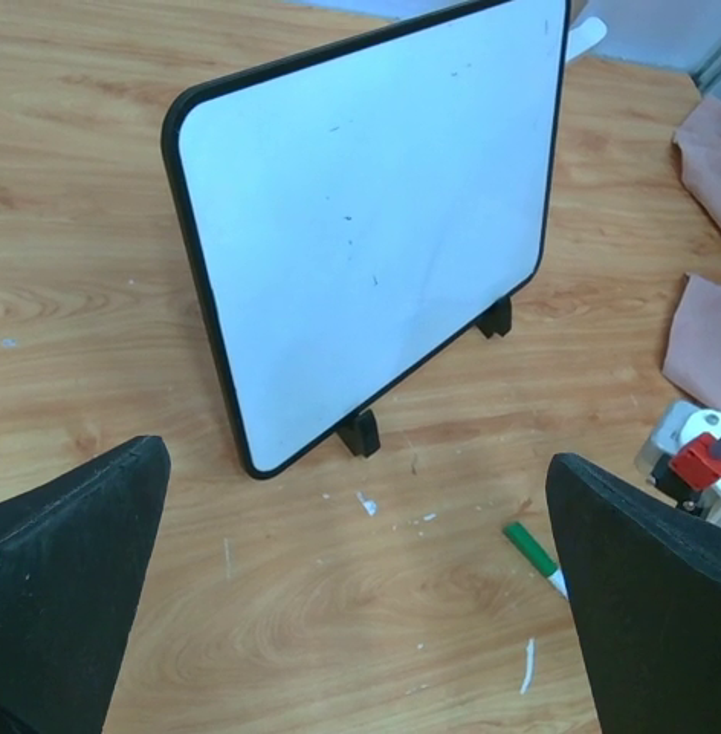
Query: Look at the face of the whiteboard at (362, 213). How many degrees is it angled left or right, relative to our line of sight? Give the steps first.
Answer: Normal (right, down, forward): [0.73, 0.38, -0.57]
Result: Right by 49°.
